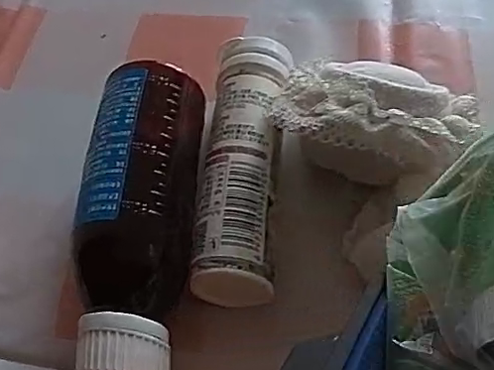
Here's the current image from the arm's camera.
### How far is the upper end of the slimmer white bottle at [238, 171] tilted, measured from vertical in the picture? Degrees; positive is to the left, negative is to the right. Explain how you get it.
Ends: upper [256, 36]; lower [229, 306]
Result: -6

